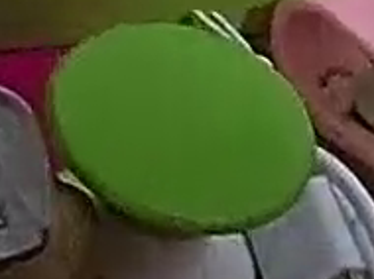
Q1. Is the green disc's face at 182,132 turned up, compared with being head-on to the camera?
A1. Yes.

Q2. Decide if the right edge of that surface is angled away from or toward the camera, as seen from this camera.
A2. Away.

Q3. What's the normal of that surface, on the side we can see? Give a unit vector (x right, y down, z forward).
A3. x=0.26, y=-0.66, z=-0.71

